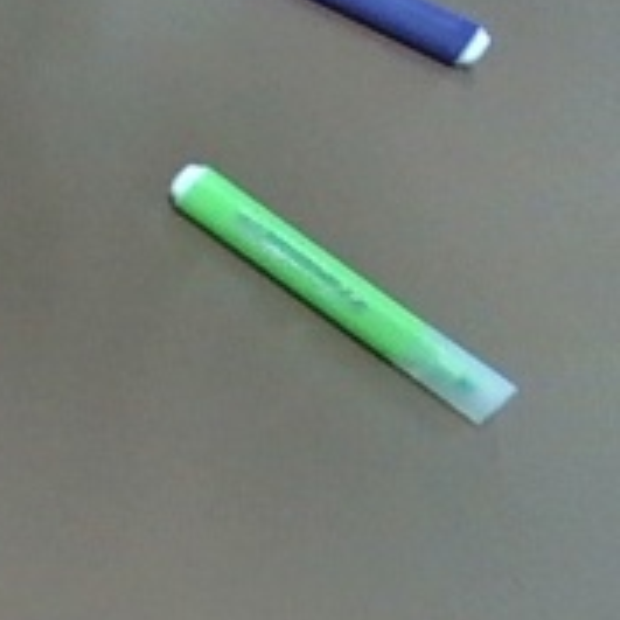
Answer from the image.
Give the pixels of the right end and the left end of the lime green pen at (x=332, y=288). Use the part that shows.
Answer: (x=500, y=405) and (x=175, y=178)
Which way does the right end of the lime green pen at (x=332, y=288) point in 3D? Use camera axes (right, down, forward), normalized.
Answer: x=0.77, y=0.63, z=-0.01
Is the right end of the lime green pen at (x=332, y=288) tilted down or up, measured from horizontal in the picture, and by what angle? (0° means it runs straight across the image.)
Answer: 35° down.
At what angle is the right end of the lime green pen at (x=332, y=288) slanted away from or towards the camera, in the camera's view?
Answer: 1° towards.
